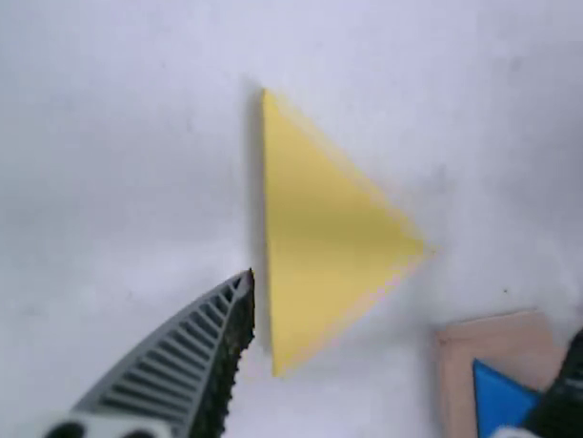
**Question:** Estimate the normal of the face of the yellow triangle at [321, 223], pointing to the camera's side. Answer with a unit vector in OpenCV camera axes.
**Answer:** x=0.10, y=0.40, z=-0.91

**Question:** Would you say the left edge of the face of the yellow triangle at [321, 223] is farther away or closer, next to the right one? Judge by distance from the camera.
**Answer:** Closer

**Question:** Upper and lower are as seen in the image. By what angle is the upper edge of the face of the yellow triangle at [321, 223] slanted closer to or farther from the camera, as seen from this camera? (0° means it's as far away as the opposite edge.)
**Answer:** 25 degrees closer

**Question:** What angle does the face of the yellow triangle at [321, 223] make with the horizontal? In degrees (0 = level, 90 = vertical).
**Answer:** 5 degrees

